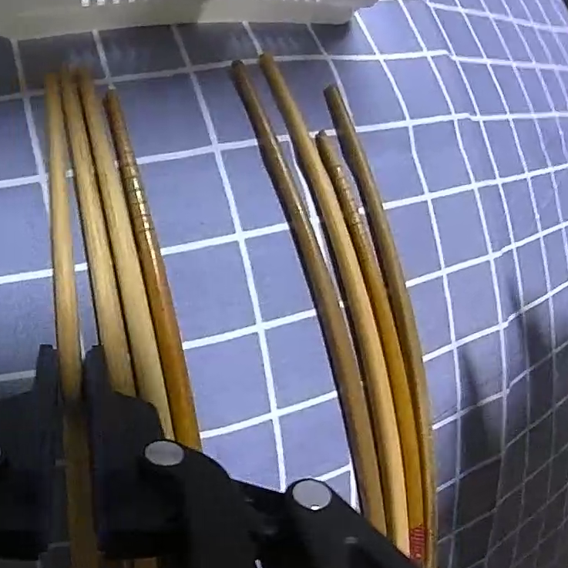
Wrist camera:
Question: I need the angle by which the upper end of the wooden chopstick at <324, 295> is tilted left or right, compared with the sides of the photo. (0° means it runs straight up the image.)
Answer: 17° left

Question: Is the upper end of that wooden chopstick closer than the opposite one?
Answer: yes

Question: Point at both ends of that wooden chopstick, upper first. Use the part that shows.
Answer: <231, 64> and <374, 536>

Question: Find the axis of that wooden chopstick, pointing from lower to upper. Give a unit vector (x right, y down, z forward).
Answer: (-0.33, -0.94, -0.10)

